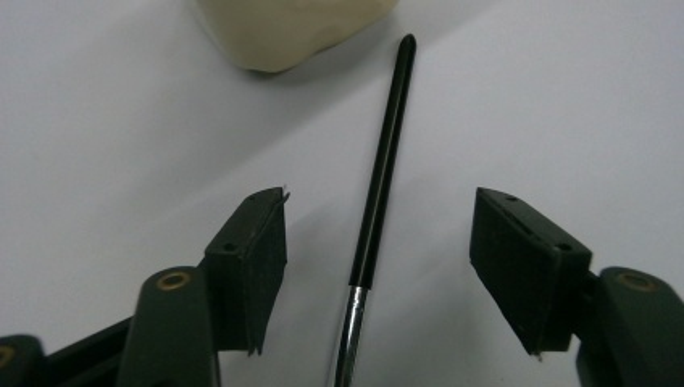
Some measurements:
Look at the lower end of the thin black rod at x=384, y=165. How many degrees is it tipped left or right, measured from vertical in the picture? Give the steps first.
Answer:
Ends: lower x=359, y=287; upper x=409, y=35
Result: Left by 11 degrees.
